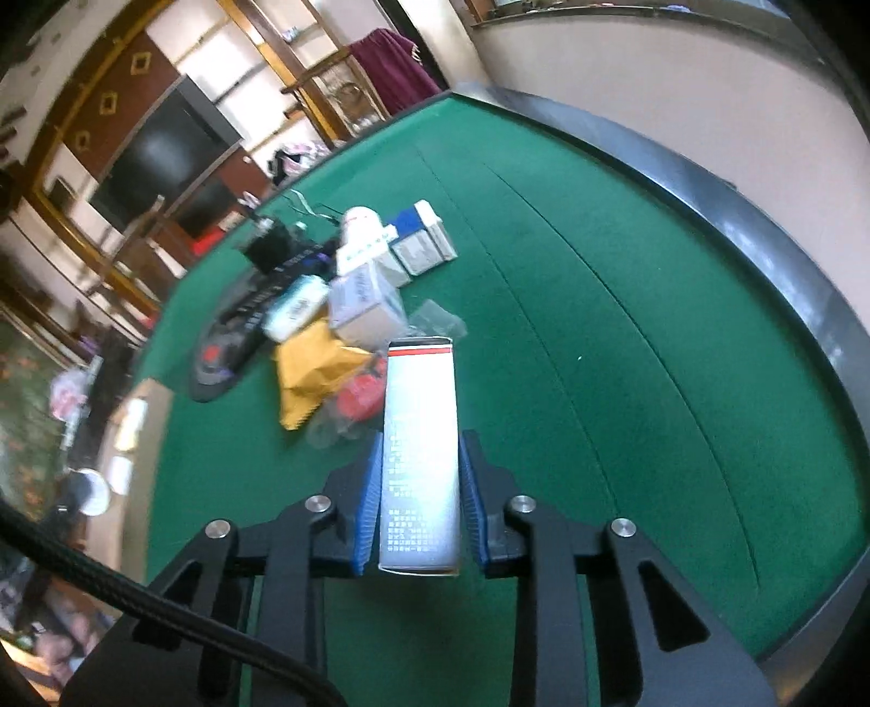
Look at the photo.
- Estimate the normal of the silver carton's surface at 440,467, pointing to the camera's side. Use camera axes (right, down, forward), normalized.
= x=-0.17, y=-0.51, z=-0.84
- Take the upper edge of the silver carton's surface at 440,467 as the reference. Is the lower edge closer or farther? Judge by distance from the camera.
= Closer
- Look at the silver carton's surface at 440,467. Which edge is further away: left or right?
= Left
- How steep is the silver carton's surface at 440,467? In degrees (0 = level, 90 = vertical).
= 14°
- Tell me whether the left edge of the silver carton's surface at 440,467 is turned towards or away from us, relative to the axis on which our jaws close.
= Away
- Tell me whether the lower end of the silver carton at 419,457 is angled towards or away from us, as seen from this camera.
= Towards
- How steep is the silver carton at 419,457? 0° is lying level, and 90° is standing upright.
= 3°
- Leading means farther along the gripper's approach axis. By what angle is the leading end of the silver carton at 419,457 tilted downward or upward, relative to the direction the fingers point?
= Up by 45°
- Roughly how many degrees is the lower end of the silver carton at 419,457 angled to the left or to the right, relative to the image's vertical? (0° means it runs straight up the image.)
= Left by 1°
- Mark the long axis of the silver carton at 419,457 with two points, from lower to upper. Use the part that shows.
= 418,576 and 420,336
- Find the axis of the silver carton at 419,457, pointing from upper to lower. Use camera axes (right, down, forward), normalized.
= x=0.01, y=0.86, z=-0.52
